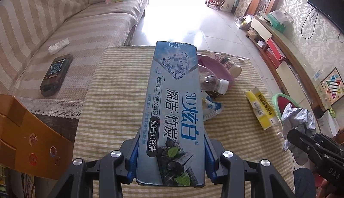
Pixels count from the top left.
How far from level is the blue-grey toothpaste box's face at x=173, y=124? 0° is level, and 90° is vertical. 5°
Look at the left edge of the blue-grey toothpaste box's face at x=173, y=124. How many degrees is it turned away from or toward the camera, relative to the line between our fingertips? toward by 4°
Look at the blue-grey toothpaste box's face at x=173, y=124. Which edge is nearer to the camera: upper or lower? lower
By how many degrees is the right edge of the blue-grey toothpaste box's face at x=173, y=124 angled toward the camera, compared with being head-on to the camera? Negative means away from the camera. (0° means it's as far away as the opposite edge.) -5
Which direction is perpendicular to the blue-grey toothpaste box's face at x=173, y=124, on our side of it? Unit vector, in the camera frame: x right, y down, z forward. x=0.07, y=-0.50, z=-0.87
